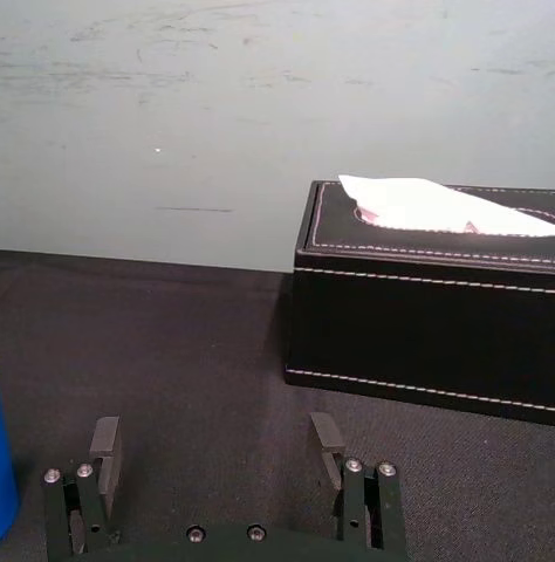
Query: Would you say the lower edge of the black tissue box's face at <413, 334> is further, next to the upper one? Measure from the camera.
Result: yes
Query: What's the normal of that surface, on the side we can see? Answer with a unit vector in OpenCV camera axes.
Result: x=-0.13, y=0.50, z=-0.86
